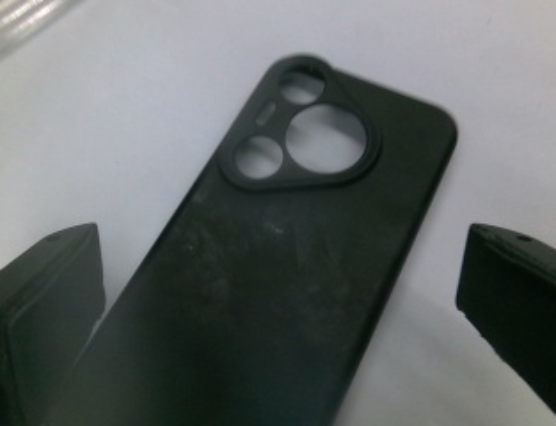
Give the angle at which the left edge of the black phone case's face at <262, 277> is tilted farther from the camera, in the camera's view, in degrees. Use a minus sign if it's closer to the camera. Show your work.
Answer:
Normal (right, down, forward): x=-0.03, y=-0.35, z=-0.94
Result: 4
